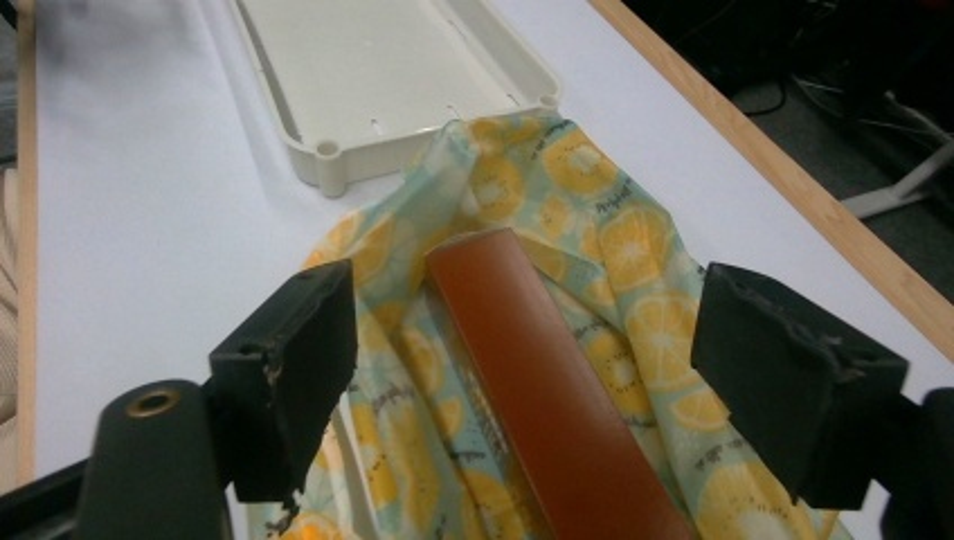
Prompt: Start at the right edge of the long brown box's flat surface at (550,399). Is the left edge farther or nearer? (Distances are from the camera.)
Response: Nearer.

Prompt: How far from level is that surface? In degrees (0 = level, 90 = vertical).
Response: 3°.

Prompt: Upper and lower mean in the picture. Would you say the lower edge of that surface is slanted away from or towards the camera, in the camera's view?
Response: Towards the camera.

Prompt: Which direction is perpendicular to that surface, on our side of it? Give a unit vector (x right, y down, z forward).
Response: (0.10, -0.55, -0.83)

